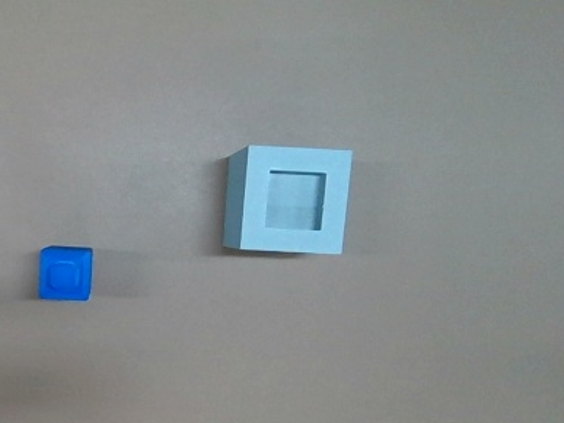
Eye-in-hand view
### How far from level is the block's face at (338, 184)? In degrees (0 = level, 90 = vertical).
1°

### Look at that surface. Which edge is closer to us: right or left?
left

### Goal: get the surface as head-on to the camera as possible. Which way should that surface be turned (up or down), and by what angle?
turn it down by 5°

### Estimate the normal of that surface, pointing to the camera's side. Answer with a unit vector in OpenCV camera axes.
[0.30, -0.04, -0.95]

